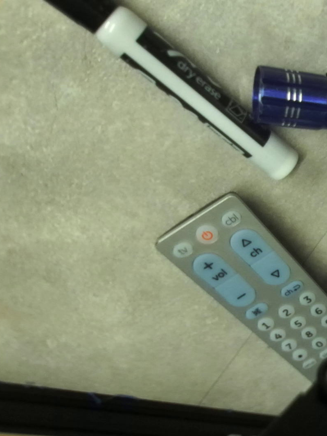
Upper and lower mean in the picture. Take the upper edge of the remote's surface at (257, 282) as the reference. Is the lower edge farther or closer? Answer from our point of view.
farther

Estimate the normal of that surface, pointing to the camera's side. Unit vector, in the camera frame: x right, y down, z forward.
(-0.10, 0.50, -0.86)

